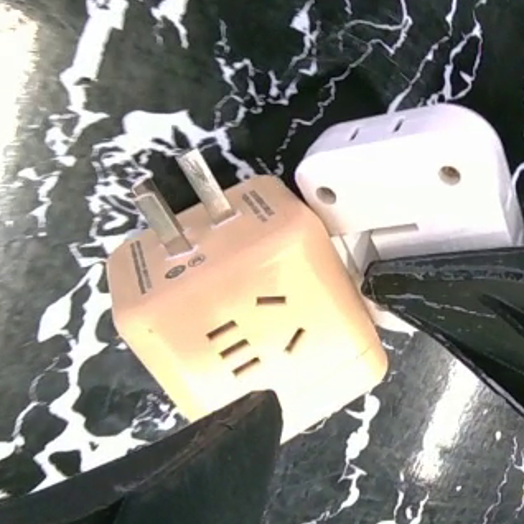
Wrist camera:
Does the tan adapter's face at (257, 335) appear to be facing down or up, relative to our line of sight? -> Down.
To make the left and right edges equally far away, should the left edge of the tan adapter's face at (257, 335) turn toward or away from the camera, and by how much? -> Turn it 5° away from the camera.
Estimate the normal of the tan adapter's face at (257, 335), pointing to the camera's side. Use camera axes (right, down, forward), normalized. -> (0.09, 0.29, -0.95)
